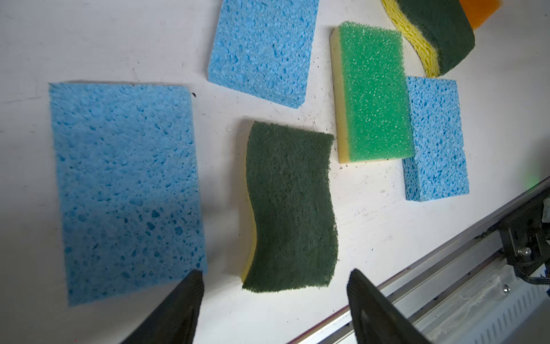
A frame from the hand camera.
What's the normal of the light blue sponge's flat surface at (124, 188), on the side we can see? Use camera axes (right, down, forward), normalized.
[0.31, -0.06, -0.95]
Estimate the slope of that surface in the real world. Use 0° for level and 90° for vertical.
1°
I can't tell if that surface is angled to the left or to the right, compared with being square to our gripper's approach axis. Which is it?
To the right
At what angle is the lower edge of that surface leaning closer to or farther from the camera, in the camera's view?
0°
